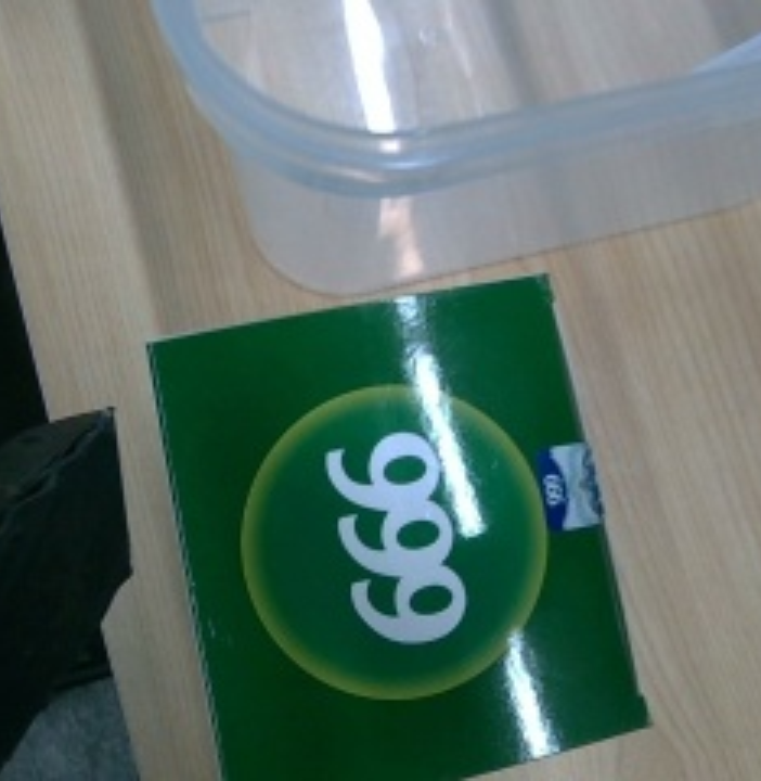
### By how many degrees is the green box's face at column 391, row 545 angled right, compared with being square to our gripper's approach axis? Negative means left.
6

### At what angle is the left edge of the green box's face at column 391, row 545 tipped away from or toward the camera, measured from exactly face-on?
6° toward the camera.

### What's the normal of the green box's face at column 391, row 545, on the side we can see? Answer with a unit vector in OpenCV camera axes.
[0.09, -0.12, -0.99]

